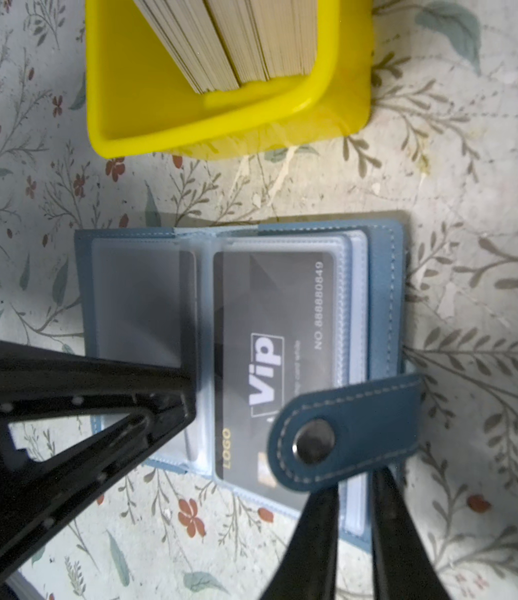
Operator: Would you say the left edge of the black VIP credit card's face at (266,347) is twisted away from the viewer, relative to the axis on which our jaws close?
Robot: yes
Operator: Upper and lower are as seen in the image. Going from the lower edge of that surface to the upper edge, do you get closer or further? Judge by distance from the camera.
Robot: closer
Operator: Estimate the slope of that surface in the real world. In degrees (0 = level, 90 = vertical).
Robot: 3 degrees
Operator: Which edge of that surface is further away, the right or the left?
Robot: the left edge
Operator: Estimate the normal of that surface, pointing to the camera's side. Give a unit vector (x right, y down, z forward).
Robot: x=-0.64, y=0.10, z=-0.76
